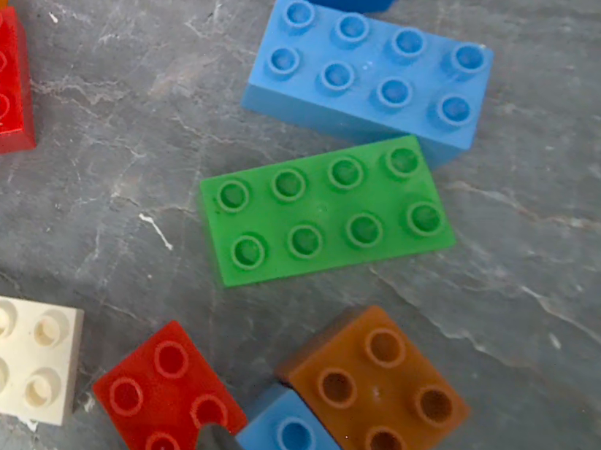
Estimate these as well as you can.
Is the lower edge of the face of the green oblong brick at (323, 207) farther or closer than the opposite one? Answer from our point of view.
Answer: closer
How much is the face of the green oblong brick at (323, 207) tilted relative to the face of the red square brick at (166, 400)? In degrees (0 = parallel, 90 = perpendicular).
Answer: 3°
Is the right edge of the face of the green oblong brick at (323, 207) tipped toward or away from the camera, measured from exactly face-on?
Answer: away from the camera
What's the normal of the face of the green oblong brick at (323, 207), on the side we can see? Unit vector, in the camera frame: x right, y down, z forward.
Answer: [0.22, -0.19, -0.96]
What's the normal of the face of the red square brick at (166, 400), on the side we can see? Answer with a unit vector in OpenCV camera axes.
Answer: [0.17, -0.21, -0.96]
